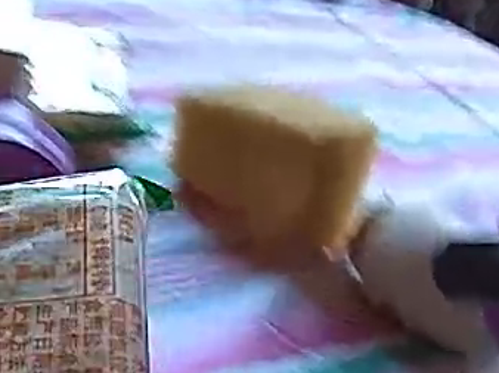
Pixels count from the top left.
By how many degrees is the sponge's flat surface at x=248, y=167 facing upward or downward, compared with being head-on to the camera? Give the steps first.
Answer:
Normal (right, down, forward): [-0.59, 0.10, -0.80]
Result: downward by 6°
